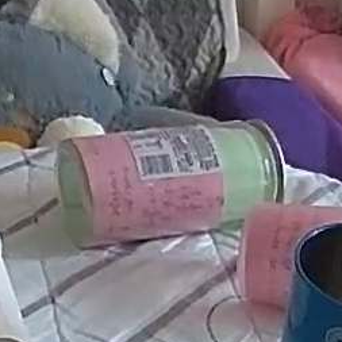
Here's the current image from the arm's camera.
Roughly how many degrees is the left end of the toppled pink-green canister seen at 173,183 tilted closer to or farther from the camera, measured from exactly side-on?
22° closer.
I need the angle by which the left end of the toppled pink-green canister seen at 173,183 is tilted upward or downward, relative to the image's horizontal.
9° down.
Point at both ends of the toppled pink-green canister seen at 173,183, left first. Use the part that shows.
59,201 and 286,166
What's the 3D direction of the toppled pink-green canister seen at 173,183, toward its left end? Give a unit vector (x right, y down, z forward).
[-0.92, 0.15, -0.37]
